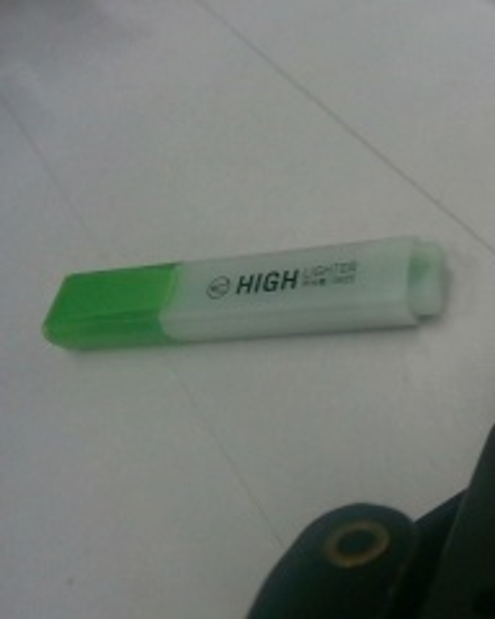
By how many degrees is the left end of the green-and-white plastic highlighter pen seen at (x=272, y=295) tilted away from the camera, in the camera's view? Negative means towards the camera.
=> 37
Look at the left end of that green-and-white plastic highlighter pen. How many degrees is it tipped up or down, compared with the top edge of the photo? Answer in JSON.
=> {"direction": "down", "degrees": 6}
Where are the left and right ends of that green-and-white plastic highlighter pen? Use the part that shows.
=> (x=42, y=318) and (x=446, y=277)
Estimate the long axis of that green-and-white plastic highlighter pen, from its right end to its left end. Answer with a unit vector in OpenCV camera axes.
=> x=-0.80, y=0.09, z=0.59
